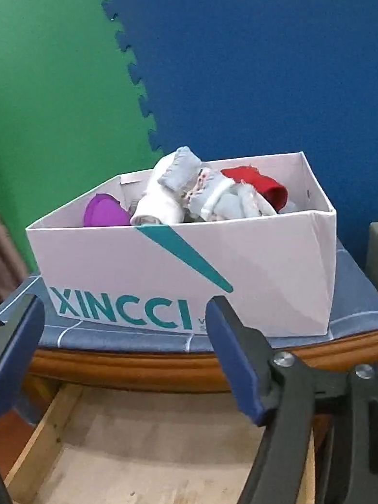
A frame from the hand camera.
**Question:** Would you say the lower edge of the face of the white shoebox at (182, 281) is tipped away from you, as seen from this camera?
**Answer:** Yes

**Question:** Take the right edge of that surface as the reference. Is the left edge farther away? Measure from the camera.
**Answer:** Yes

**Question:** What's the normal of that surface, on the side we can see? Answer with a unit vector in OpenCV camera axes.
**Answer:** x=-0.26, y=0.49, z=-0.83

